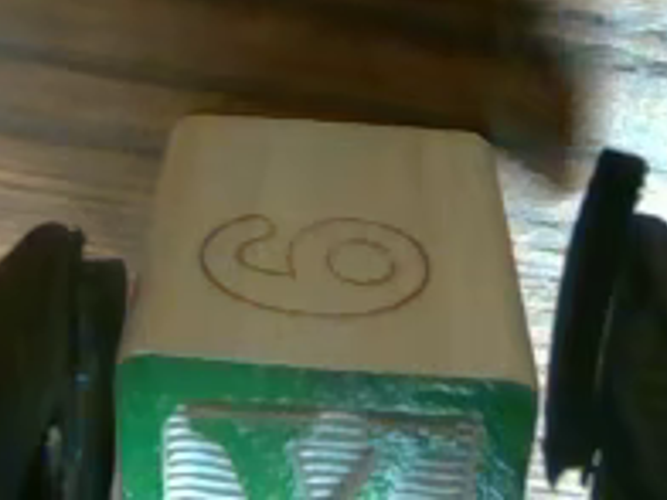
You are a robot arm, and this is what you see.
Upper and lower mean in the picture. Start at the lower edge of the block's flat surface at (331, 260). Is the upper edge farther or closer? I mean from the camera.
Farther
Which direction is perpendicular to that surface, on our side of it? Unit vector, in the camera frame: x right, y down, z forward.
(0.09, -0.72, -0.68)
